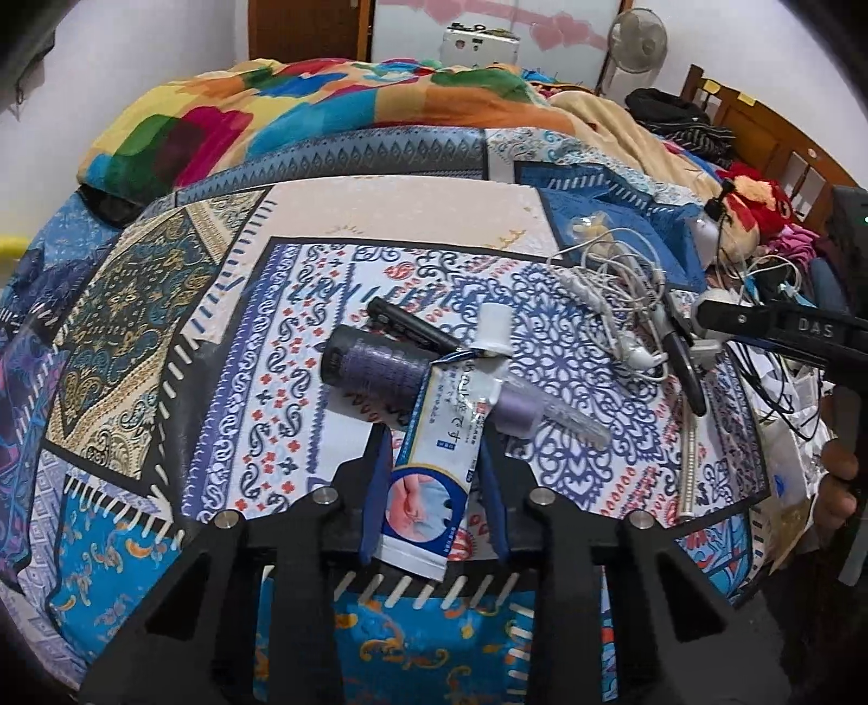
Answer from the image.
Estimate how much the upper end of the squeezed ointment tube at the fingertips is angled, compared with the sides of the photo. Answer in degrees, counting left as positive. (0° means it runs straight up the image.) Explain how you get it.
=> Ends: upper (466, 348); lower (408, 572)
Result: -14
